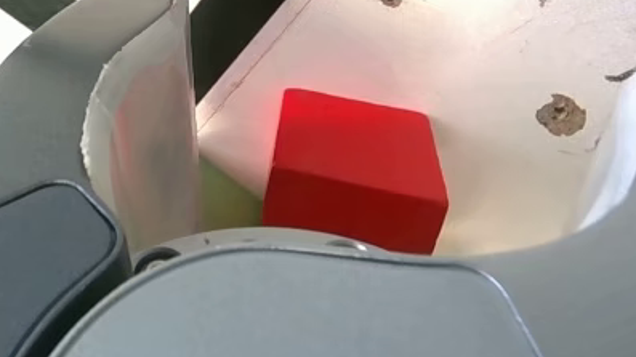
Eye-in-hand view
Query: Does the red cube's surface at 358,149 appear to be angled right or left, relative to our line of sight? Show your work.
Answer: Normal (right, down, forward): x=0.22, y=-0.78, z=-0.58
Result: Right
